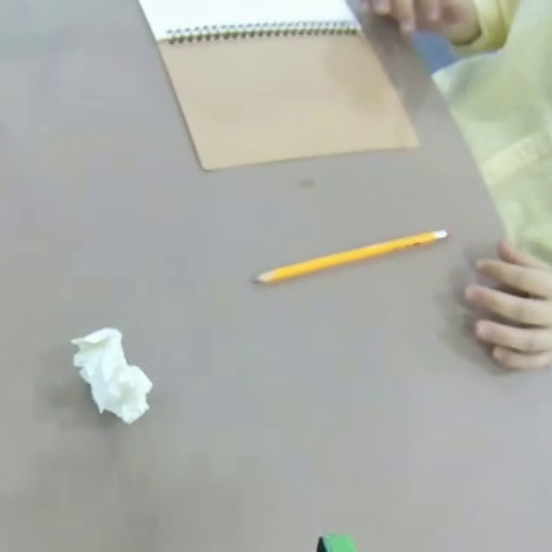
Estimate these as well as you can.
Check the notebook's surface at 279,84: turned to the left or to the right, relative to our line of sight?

To the right

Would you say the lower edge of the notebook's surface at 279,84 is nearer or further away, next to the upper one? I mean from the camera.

Nearer

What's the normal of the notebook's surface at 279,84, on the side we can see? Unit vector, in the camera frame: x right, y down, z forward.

[0.30, -0.32, -0.90]

